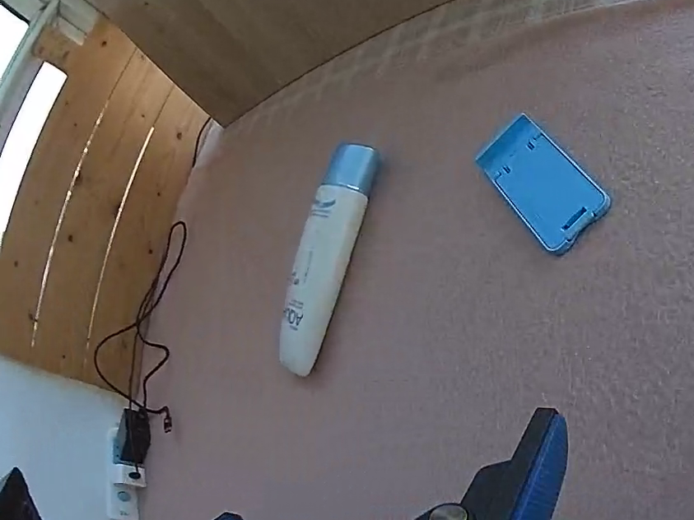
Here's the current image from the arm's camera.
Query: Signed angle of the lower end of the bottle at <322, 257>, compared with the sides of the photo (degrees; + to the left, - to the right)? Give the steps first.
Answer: Ends: lower <294, 375>; upper <361, 143>
Result: 16
